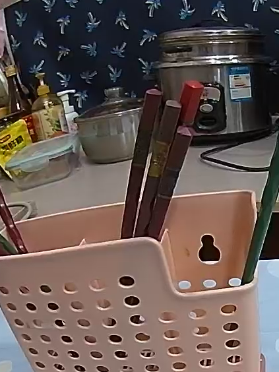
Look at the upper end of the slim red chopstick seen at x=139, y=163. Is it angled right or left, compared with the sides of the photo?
right
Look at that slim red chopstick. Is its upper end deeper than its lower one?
no
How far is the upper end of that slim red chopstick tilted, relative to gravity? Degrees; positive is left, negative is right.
-19
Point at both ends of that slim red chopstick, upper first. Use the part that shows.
x=155, y=88 and x=126, y=238
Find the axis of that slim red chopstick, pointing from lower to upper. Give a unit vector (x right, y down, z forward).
x=0.14, y=-0.88, z=-0.45
